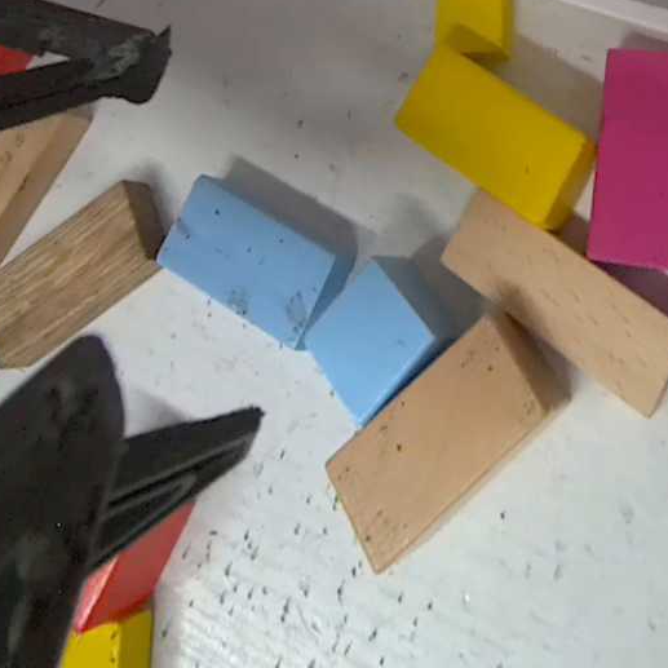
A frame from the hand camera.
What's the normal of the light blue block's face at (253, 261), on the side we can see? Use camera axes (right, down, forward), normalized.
(-0.44, 0.01, -0.90)
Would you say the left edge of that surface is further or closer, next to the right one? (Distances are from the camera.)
further
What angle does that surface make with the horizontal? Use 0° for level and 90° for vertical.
0°
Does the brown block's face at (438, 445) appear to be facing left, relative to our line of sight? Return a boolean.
true
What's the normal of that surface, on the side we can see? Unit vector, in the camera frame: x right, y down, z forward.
(-0.43, 0.00, -0.90)
